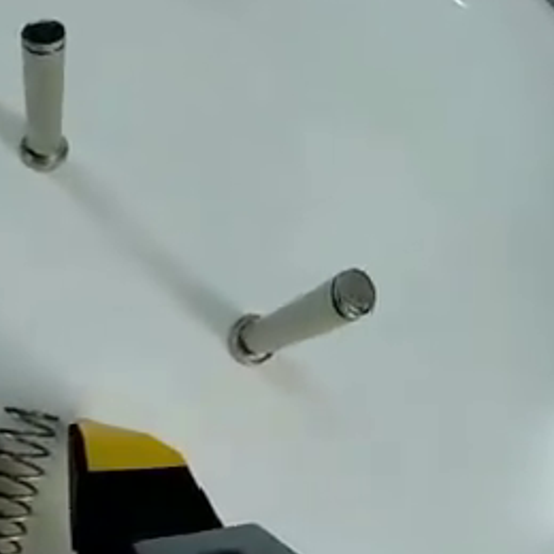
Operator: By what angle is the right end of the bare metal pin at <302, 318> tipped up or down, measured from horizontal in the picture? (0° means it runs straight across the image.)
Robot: up by 25 degrees
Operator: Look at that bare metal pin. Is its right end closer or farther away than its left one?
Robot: closer
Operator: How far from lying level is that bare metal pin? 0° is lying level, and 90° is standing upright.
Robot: 89 degrees
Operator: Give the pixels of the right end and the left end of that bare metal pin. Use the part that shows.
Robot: <373, 283> and <229, 349>
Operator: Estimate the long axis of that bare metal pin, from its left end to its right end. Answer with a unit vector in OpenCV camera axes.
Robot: x=0.48, y=-0.30, z=-0.82
